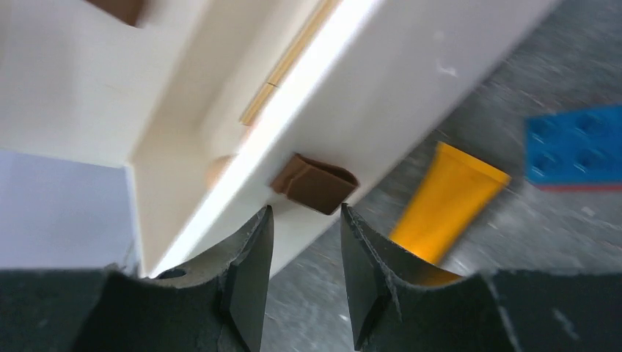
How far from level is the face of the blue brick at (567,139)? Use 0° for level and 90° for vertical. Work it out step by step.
Normal (right, down, forward): x=-0.67, y=-0.13, z=-0.73
Up: x=-0.70, y=-0.17, z=-0.69
Result: 4°
